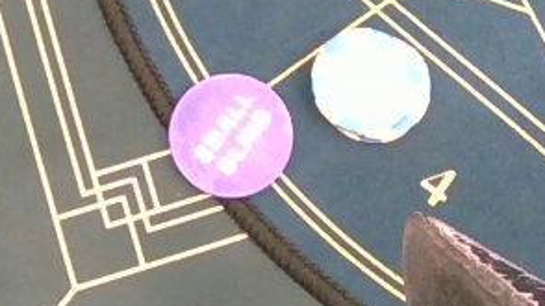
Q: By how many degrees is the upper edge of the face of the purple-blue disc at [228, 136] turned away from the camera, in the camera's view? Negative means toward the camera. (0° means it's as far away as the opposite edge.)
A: 5
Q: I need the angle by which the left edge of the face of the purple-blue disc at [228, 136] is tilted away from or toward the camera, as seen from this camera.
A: Toward by 3°.
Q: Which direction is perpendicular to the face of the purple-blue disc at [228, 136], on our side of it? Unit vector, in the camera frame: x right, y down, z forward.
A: (0.10, -0.07, -0.99)
